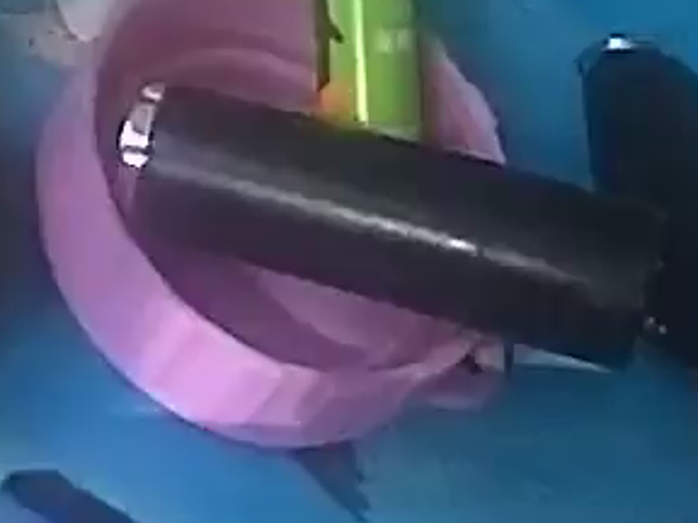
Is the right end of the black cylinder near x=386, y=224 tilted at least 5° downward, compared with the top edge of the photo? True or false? True
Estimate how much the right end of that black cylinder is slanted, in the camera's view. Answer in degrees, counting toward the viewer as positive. 2
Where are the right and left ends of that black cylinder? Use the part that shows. x=653, y=298 and x=116, y=150
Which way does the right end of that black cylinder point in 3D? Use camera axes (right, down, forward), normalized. (0.96, 0.27, -0.04)
